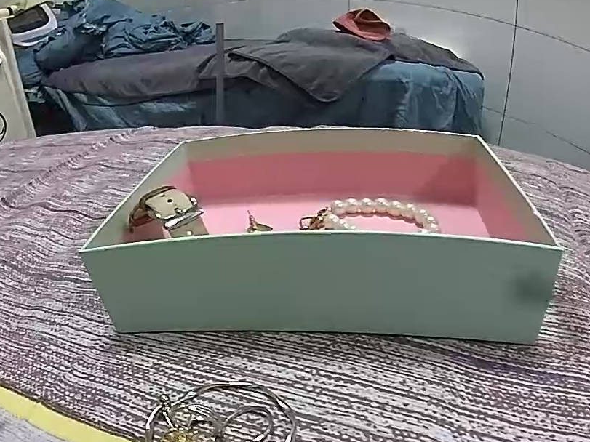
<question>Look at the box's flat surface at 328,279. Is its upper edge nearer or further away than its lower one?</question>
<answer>nearer</answer>
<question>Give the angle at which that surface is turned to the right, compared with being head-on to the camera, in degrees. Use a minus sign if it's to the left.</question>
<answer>-5</answer>
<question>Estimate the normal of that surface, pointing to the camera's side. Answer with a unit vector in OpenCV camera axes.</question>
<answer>[-0.11, 0.45, -0.88]</answer>
